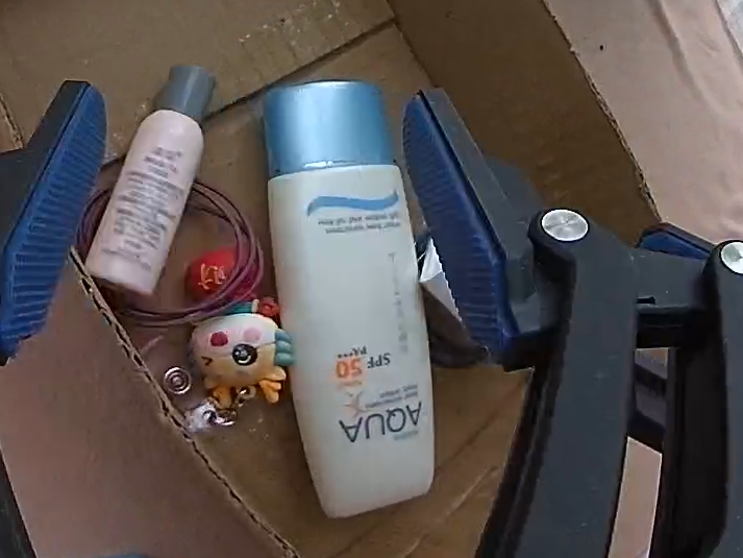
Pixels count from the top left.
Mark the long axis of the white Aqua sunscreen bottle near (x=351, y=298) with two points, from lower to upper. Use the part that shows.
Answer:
(x=380, y=512) and (x=318, y=78)
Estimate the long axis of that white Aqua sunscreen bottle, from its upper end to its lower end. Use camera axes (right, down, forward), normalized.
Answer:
x=0.16, y=0.99, z=0.01
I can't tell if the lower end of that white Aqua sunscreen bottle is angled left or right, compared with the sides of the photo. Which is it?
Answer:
Right
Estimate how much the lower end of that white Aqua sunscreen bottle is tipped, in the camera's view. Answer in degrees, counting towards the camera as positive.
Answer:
-2
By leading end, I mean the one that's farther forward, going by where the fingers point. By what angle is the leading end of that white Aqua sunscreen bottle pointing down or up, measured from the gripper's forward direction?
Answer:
42° up
